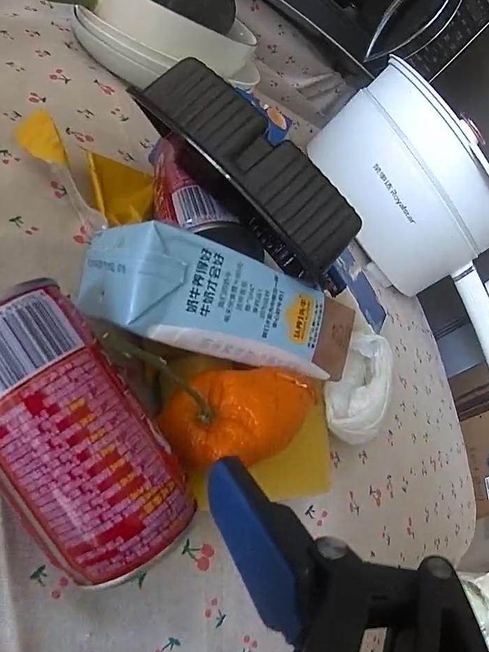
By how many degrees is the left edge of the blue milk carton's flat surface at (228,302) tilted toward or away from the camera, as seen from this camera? 38° toward the camera
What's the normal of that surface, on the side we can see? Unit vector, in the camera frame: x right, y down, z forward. (0.64, 0.13, -0.76)
